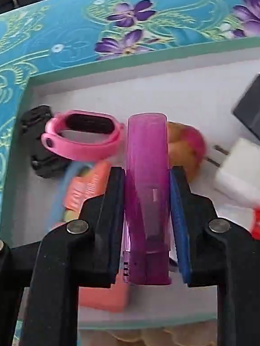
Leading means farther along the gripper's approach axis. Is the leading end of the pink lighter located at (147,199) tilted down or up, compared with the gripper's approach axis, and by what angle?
Up by 45°
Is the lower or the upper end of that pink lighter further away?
The upper end
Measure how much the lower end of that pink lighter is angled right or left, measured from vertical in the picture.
Right by 1°
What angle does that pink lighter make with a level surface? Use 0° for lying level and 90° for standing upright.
7°
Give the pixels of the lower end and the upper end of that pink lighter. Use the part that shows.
(148,285) and (146,113)
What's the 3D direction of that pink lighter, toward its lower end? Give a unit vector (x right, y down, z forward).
(-0.01, 0.96, -0.28)
